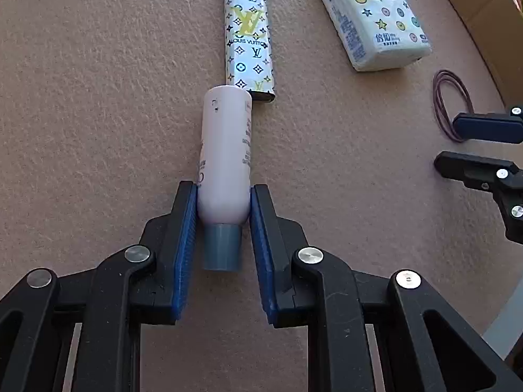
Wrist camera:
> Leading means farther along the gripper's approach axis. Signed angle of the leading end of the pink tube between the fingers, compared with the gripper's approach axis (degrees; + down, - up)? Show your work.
Ends: upper <229, 84>; lower <220, 271>
Axis, lower to upper (right, down, forward): [0.01, -0.98, 0.21]
Fingers: [-0.12, -0.52, 0.85]
Result: -47
